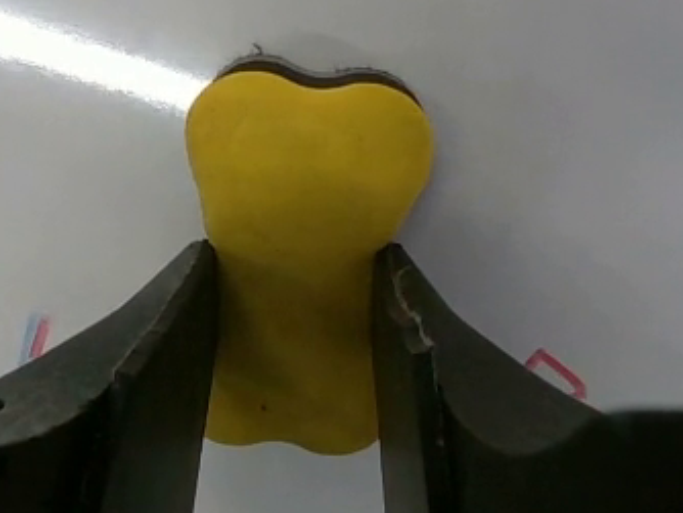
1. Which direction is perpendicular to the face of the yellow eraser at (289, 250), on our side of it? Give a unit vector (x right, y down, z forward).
x=0.02, y=0.44, z=-0.90
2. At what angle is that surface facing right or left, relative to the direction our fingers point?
right by 1°
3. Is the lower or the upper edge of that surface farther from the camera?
the lower edge
